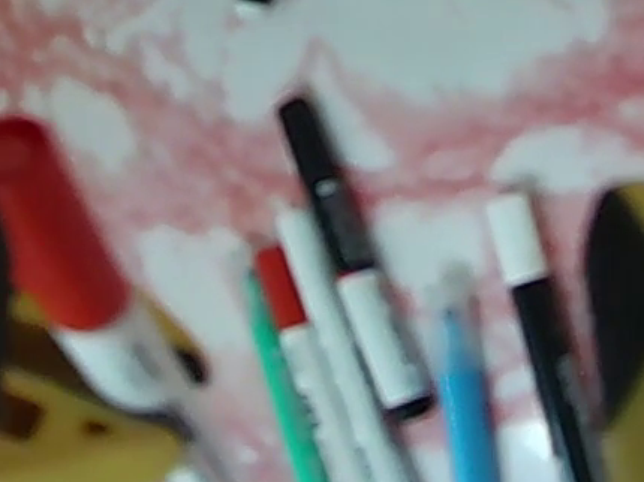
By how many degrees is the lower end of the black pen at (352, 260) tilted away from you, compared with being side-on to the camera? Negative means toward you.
-12

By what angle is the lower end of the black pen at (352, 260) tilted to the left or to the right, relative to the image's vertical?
right by 20 degrees

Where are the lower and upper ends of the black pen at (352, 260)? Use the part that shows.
(411, 417) and (293, 97)

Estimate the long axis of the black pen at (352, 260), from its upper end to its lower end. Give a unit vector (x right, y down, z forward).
[0.31, 0.92, -0.22]

